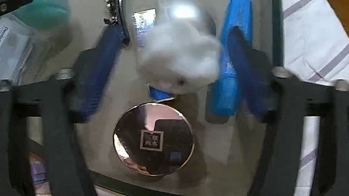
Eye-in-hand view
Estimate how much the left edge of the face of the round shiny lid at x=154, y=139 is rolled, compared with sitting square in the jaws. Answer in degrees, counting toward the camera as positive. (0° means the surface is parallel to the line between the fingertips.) -6
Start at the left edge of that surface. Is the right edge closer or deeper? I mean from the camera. Closer
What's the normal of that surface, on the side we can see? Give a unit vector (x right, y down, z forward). (-0.09, -0.07, -0.99)
